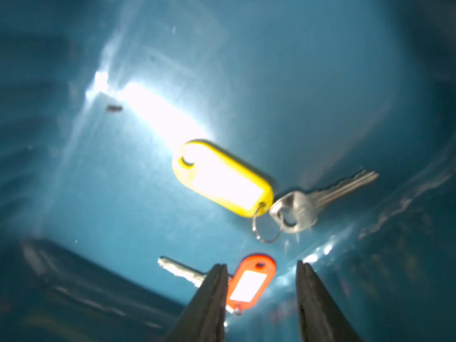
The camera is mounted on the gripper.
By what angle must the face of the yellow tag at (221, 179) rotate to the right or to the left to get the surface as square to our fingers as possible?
0°
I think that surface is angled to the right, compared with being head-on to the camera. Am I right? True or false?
false
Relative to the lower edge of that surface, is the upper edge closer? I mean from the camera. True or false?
true
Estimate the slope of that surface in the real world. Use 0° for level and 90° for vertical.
0°
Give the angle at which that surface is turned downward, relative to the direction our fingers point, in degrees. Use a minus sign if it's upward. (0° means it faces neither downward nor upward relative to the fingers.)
1
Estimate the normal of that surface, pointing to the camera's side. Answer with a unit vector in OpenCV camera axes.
[-0.16, 0.52, -0.84]
